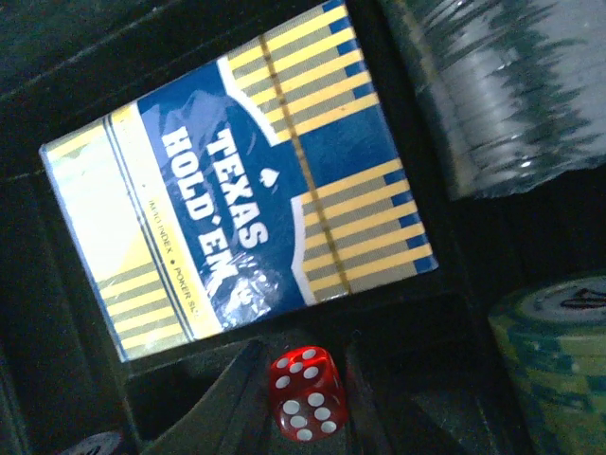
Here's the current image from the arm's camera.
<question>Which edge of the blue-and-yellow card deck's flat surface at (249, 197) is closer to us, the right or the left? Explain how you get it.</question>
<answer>Normal (right, down, forward): [-0.21, 0.11, -0.97]
Result: the right edge</answer>
